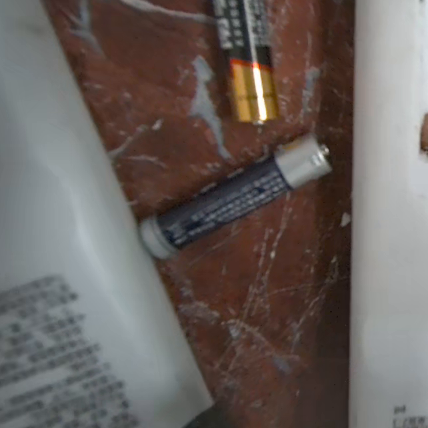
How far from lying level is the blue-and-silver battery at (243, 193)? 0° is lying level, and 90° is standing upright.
0°
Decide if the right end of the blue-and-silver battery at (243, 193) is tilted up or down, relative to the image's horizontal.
up
